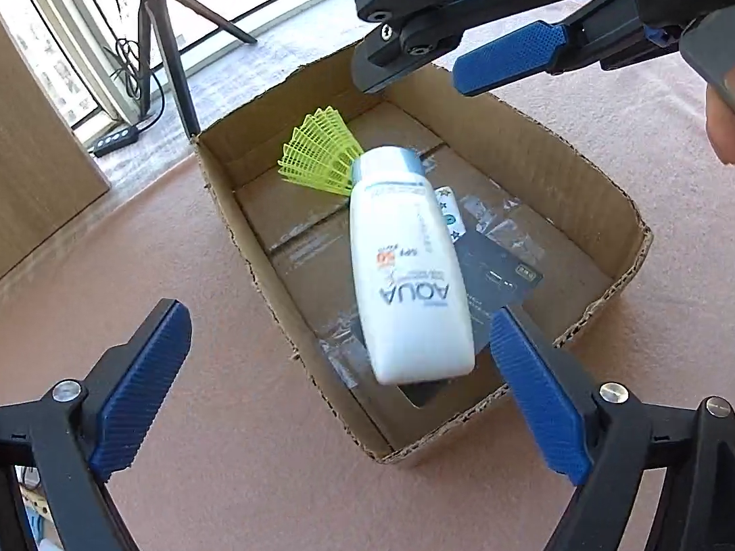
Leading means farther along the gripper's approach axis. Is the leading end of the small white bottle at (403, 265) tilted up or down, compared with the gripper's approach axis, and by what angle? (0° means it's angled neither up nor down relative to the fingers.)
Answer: 24 deg up
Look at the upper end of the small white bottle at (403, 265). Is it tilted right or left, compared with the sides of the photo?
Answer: left
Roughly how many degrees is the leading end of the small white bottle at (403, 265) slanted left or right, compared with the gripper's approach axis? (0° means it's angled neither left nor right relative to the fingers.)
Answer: 3 deg left
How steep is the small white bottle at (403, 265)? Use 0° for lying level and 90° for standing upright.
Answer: 7 deg
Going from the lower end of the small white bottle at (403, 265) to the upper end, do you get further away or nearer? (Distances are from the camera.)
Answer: further away
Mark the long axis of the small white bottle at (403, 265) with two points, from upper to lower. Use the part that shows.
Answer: (378, 147) and (426, 382)
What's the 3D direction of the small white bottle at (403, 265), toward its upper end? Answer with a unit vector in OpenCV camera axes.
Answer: x=-0.10, y=-0.78, z=0.62
